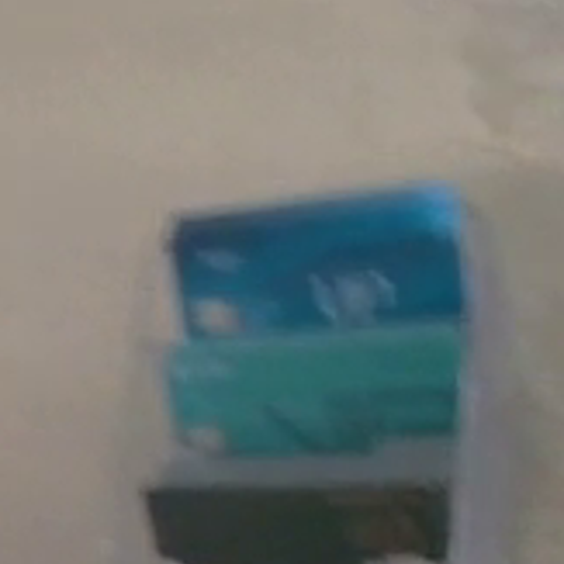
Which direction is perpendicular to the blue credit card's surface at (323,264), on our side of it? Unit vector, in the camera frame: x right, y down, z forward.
[-0.38, 0.10, -0.92]
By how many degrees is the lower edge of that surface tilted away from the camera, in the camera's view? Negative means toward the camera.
5
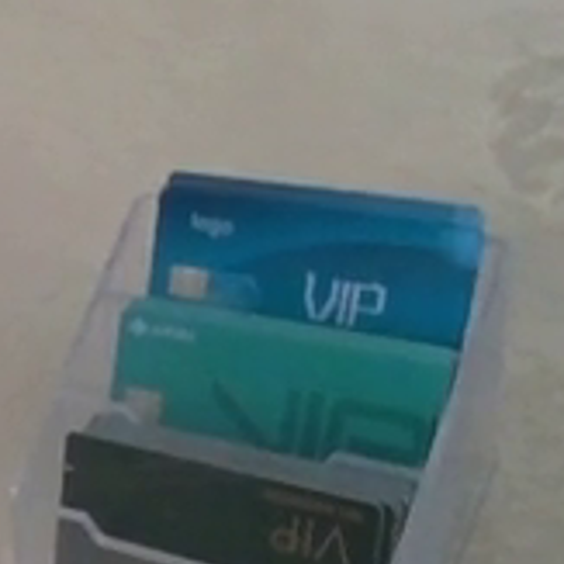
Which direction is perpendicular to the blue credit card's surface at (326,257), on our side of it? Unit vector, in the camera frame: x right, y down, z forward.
[-0.31, -0.03, -0.95]
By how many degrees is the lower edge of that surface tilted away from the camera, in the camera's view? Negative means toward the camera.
-3
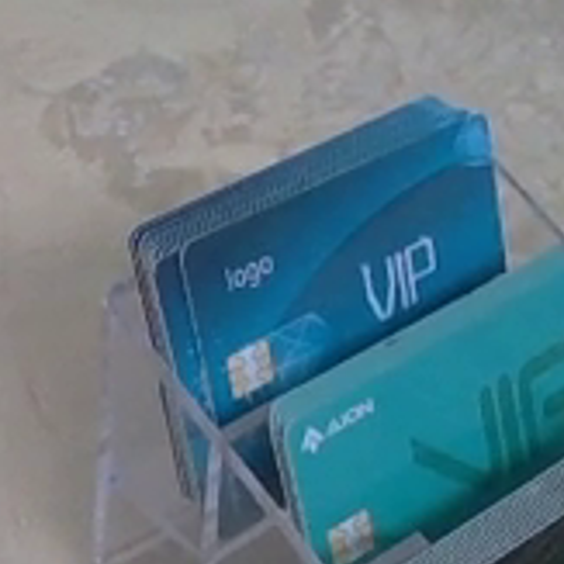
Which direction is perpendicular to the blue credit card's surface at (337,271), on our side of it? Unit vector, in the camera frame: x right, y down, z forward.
[0.72, 0.00, -0.69]
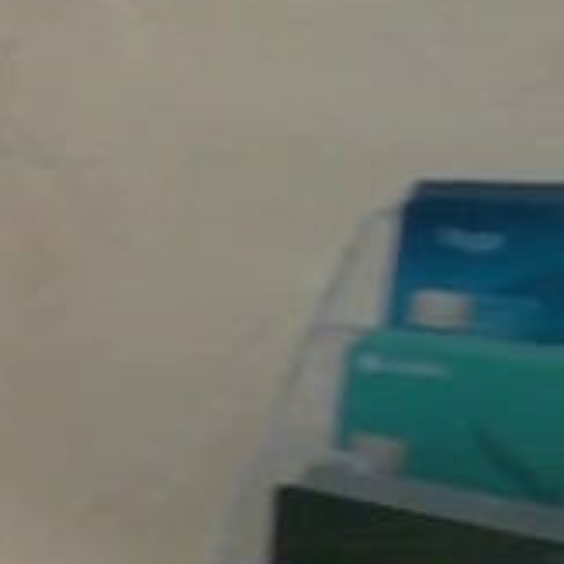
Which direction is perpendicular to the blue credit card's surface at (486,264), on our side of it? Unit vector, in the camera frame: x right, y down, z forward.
[-0.44, -0.05, -0.90]
